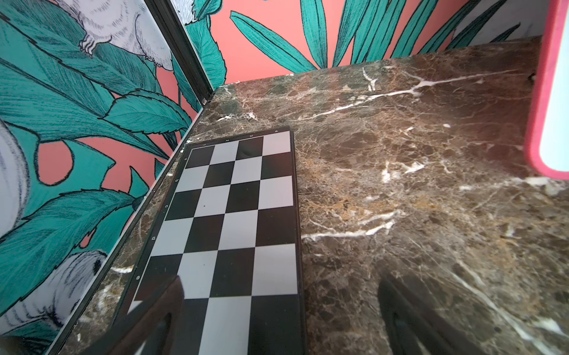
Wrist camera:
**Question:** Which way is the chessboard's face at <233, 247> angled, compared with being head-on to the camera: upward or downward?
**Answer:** Upward

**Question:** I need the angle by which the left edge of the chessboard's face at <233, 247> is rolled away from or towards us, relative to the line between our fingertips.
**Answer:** 11 degrees away from us

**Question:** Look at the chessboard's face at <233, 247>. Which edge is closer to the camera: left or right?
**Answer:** The right edge

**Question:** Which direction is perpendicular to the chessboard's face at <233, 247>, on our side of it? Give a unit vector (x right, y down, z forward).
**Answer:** [-0.19, -0.63, -0.75]

